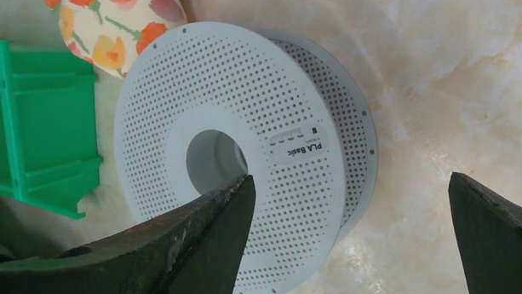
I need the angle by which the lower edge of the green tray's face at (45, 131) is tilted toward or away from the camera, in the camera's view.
away by 14°

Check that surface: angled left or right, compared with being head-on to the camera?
right

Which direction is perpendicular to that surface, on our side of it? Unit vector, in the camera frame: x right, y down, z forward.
x=0.89, y=0.20, z=-0.41

